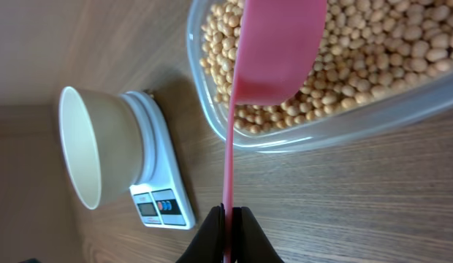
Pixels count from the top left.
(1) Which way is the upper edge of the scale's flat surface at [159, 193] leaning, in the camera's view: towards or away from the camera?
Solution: Towards
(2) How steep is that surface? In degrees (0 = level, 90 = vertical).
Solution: 6°
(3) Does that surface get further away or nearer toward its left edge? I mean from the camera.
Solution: Further away
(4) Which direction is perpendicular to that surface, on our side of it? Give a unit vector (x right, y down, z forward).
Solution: x=-0.66, y=0.25, z=-0.71
